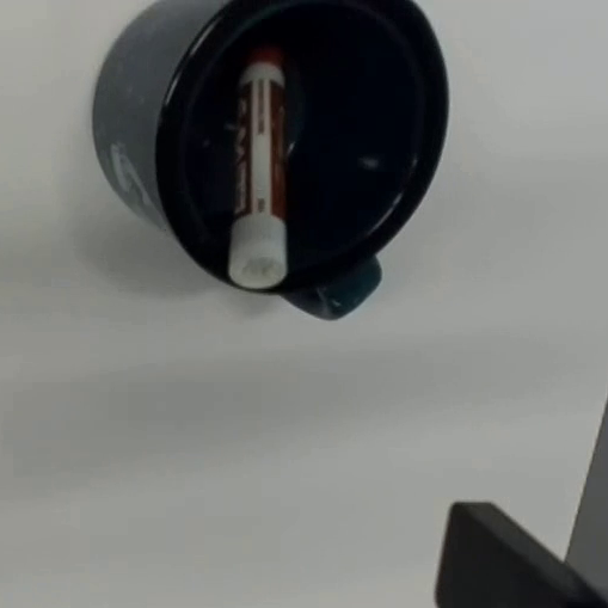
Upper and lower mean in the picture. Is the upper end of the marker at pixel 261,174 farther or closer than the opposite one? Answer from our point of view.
farther
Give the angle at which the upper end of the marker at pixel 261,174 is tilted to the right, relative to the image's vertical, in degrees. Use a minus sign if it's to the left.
2
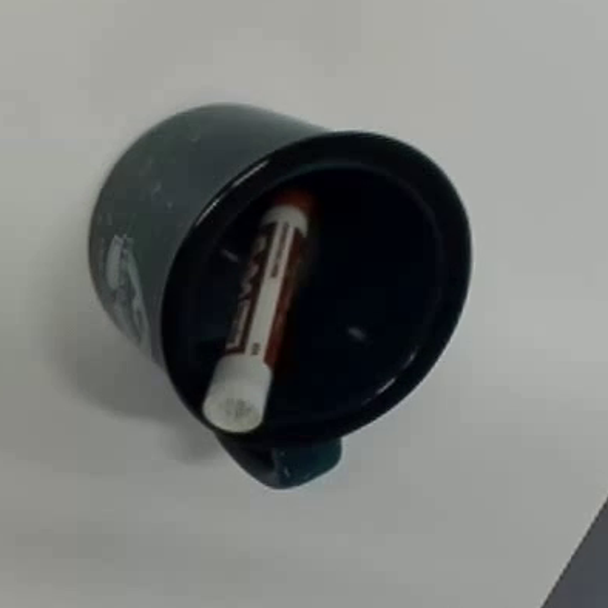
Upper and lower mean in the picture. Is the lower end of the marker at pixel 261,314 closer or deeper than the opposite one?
closer
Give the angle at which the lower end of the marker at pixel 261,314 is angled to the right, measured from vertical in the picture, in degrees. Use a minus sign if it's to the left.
-15
